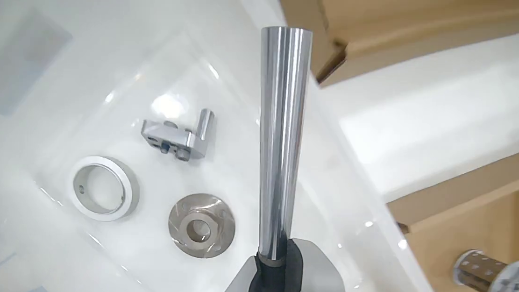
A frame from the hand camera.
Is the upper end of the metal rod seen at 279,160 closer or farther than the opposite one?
closer
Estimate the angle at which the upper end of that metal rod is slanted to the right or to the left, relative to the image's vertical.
right by 3 deg
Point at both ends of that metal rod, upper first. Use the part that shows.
287,27 and 273,262
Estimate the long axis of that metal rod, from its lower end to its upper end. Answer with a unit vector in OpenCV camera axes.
[0.03, -0.98, -0.21]
